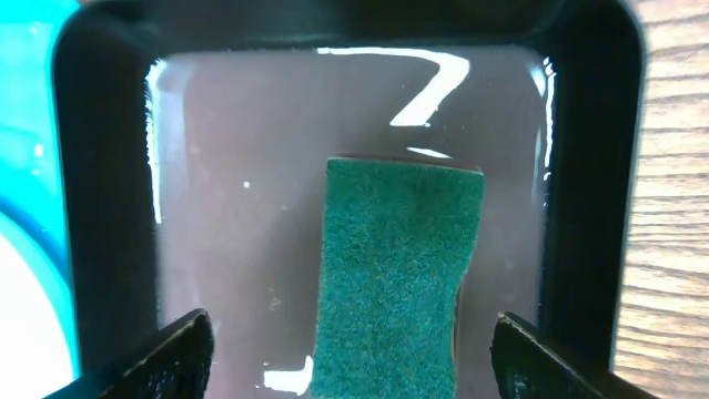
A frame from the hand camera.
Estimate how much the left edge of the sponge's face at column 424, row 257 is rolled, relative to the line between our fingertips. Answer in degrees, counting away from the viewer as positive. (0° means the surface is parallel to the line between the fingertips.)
6
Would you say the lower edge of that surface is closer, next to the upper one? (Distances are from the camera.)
no
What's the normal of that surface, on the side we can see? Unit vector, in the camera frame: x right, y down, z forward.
(-0.11, 0.12, -0.99)
